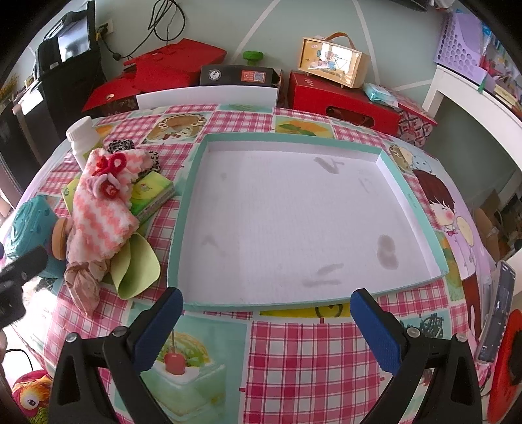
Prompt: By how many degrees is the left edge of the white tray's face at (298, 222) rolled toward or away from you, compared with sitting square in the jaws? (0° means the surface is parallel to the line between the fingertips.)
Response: toward by 4°

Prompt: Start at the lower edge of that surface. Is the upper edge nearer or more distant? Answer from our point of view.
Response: more distant

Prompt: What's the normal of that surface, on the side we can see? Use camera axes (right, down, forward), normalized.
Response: x=0.06, y=-0.62, z=-0.78

